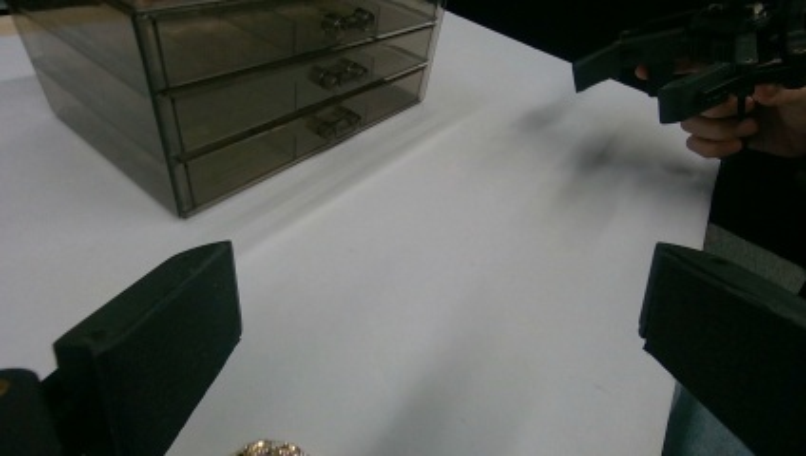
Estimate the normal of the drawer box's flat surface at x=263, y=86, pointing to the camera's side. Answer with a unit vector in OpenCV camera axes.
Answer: [0.80, 0.50, -0.33]
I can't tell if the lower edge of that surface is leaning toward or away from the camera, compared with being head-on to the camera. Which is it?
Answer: Away
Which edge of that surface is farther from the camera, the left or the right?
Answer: Right
